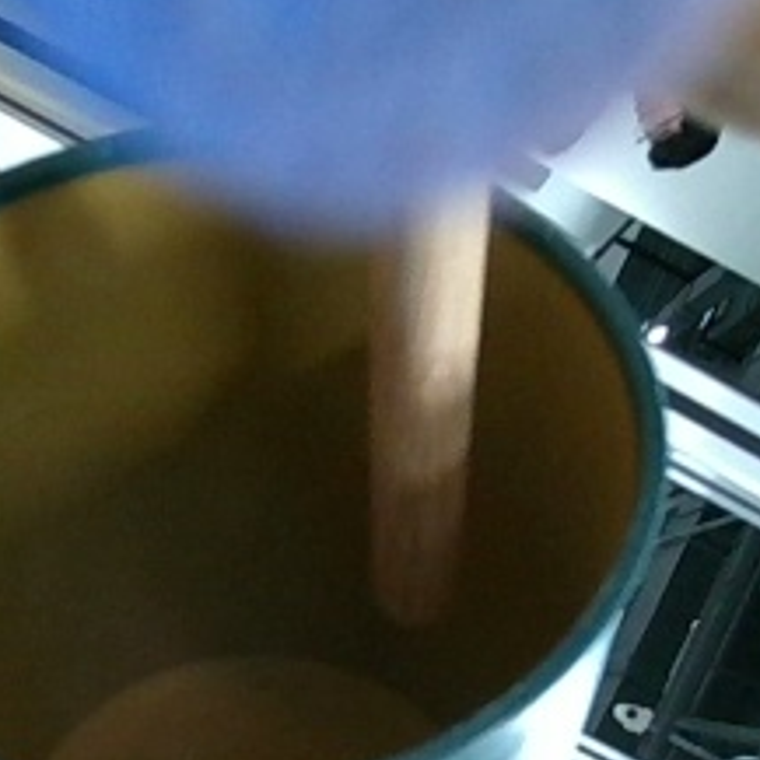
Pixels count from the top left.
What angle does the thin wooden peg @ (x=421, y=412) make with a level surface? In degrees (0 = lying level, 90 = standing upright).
17 degrees
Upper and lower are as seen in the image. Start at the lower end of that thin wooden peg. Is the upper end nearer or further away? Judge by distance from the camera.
nearer
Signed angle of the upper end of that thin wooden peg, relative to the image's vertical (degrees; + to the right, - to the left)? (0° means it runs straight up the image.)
5
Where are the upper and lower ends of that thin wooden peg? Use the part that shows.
(x=440, y=187) and (x=404, y=624)
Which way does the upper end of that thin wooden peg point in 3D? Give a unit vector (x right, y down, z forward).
(0.02, -0.65, -0.76)
